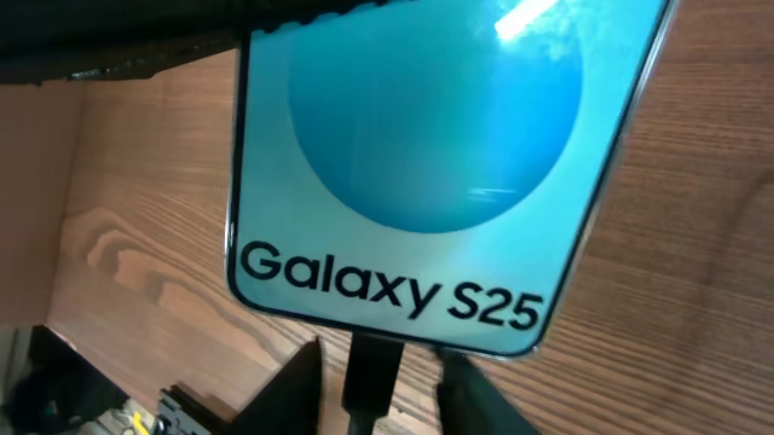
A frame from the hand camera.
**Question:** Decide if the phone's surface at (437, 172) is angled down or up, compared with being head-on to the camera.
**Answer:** Down

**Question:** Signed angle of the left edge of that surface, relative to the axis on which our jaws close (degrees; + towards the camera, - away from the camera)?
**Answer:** -3

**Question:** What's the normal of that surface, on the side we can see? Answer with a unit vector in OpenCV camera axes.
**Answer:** x=-0.06, y=0.26, z=-0.96

